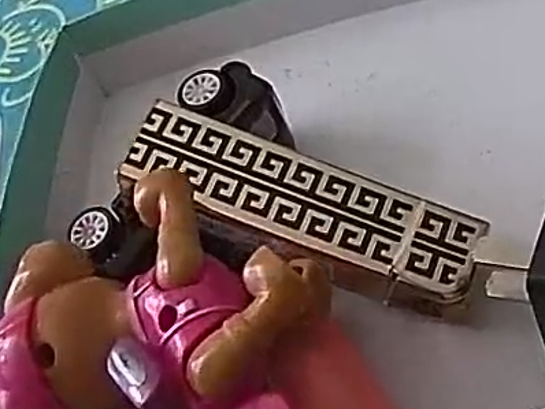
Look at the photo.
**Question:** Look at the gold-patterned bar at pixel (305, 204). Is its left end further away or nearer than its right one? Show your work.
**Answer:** Ends: left (139, 123); right (474, 284)
Axis, right to left (right, down, forward): (-0.89, -0.42, 0.18)
Result: Further away.

